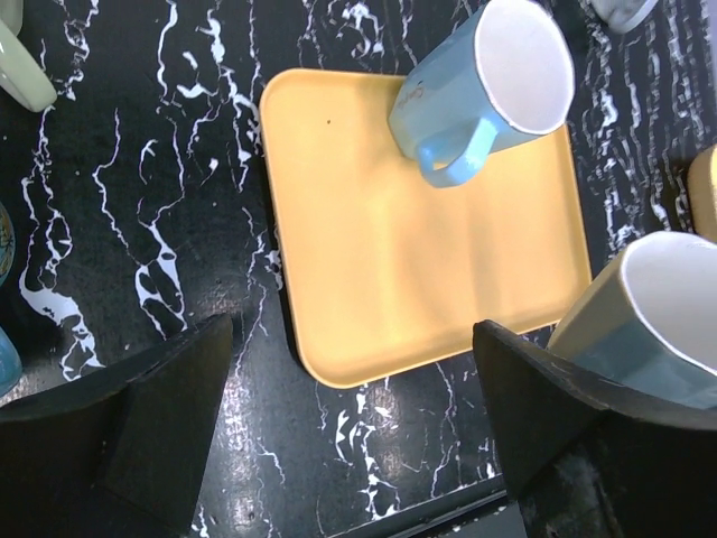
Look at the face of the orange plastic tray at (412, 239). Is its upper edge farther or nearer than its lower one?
farther
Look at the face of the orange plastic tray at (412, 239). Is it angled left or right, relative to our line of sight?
right
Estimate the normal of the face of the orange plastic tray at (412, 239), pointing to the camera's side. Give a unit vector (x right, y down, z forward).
[0.47, -0.07, -0.88]
